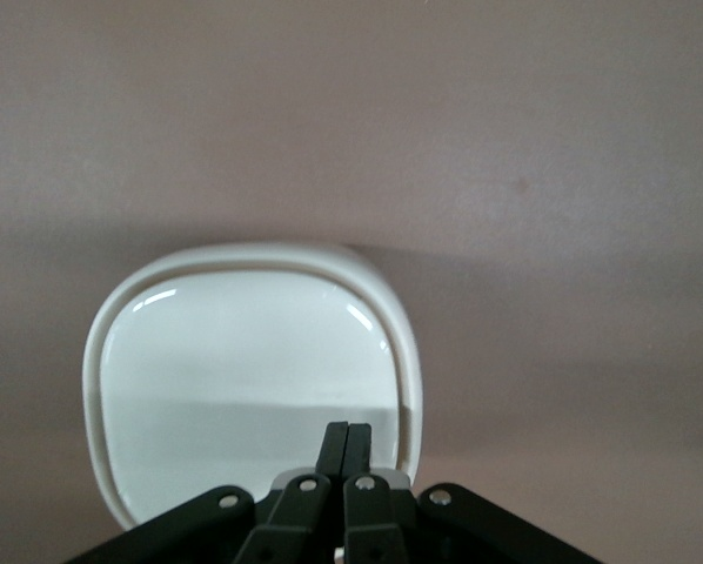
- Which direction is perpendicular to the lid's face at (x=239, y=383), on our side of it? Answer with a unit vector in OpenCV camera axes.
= (-0.05, 0.15, -0.99)
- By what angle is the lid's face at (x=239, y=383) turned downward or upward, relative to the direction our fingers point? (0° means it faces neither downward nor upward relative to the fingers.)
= 1° down.
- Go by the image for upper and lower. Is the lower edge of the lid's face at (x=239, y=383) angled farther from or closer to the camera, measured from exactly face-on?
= Farther.
